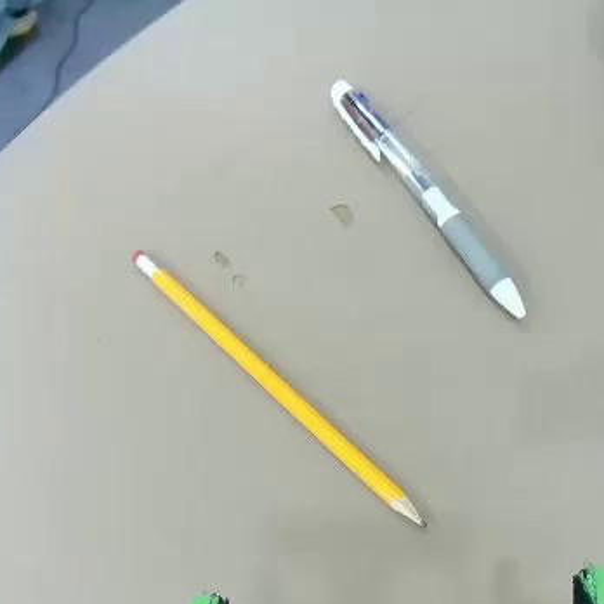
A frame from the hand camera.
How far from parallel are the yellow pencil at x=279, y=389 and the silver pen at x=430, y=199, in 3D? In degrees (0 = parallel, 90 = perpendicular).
14 deg
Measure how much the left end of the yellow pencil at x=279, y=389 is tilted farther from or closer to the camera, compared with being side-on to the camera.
22 deg farther from the camera
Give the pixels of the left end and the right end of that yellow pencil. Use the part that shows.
x=135, y=253 and x=424, y=524
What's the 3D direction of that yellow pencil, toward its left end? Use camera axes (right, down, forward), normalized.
[-0.69, -0.60, 0.40]
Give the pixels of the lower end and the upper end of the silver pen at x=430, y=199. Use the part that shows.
x=523, y=317 and x=331, y=85
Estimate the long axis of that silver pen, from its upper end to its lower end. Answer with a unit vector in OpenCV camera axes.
[0.51, 0.76, -0.41]
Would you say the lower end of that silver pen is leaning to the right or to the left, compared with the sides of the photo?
to the right
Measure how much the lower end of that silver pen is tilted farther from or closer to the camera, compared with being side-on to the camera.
26 deg closer to the camera
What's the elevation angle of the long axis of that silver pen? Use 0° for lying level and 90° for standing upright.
1 deg
